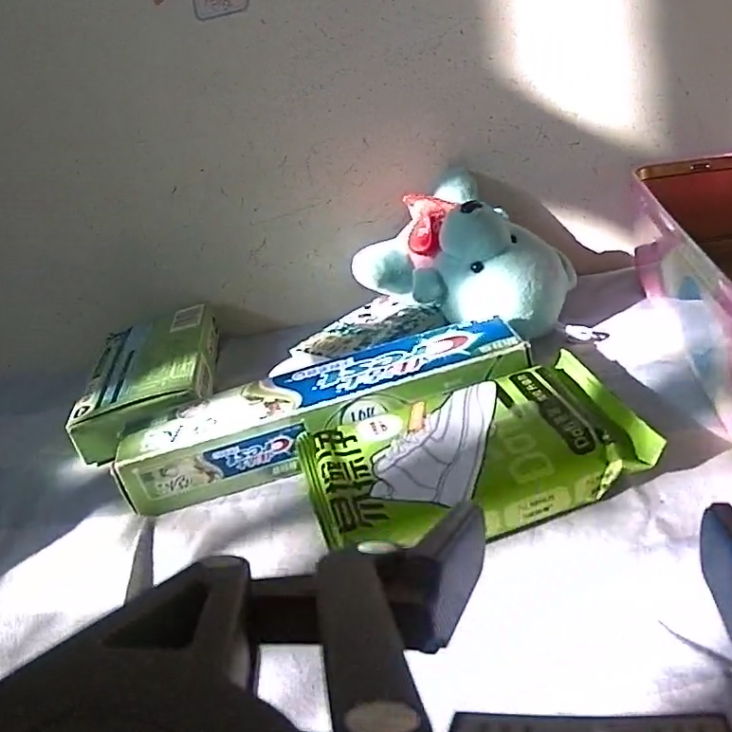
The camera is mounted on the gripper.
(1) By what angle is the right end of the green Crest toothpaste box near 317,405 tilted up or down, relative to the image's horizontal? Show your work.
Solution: Ends: right 520,329; left 118,483
Result: 21 degrees up
